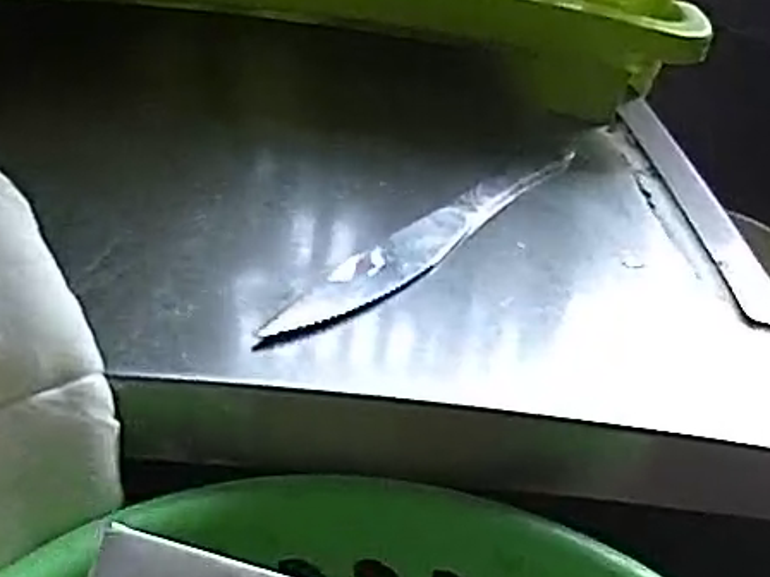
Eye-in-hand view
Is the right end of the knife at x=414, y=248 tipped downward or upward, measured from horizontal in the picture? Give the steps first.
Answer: Ends: right x=575, y=150; left x=256, y=352
Result: up
